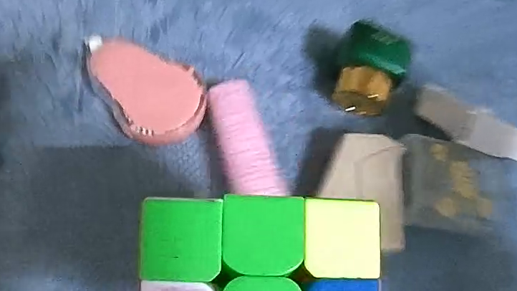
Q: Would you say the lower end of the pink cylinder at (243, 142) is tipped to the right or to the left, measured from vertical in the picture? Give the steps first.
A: Ends: lower (262, 203); upper (224, 81)
Result: to the right
